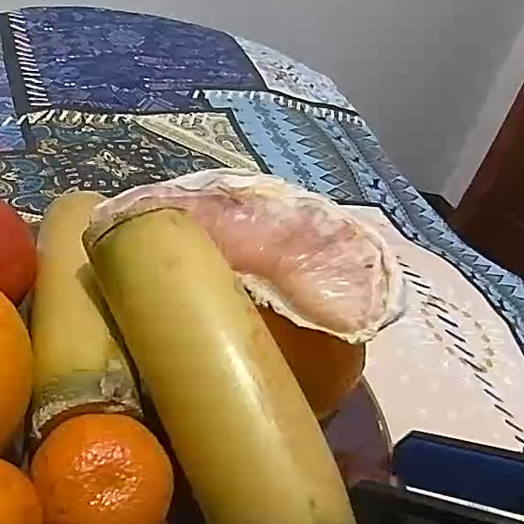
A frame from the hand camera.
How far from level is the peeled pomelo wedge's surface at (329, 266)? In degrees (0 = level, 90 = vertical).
35°
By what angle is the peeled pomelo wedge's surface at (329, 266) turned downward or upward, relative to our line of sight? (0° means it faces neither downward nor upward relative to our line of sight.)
41° upward
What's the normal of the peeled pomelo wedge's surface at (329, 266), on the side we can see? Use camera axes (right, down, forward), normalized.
x=-0.16, y=-0.66, z=-0.74
